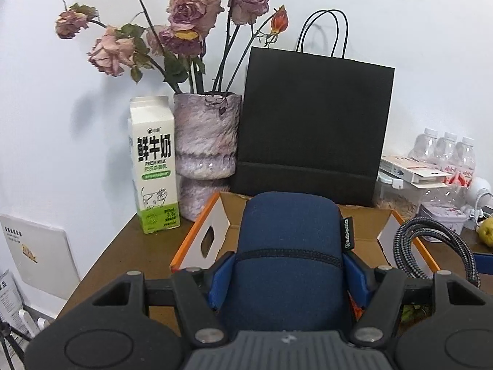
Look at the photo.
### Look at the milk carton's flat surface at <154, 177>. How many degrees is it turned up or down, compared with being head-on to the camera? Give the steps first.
Normal (right, down, forward): x=0.51, y=0.32, z=-0.80
Result: Down by 18°

